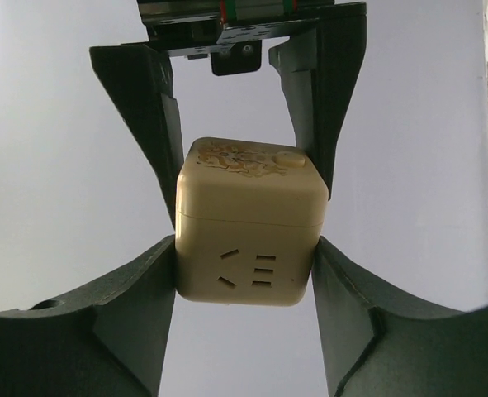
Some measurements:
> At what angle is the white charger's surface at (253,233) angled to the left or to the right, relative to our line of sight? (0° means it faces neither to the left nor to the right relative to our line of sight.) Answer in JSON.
{"direction": "right", "degrees": 4}
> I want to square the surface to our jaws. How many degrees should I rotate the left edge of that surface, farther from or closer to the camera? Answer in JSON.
{"turn": "farther", "degrees": 4}
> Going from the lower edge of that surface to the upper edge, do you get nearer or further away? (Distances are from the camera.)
nearer
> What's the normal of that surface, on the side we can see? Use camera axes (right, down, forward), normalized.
[0.03, 0.37, -0.93]
